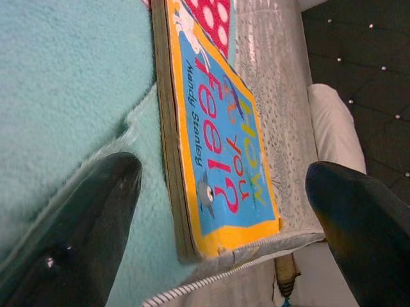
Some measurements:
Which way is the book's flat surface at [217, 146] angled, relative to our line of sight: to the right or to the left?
Right
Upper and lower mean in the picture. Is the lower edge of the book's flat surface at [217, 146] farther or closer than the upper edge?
Closer
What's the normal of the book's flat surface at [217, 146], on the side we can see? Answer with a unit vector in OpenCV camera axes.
(0.89, -0.21, -0.40)
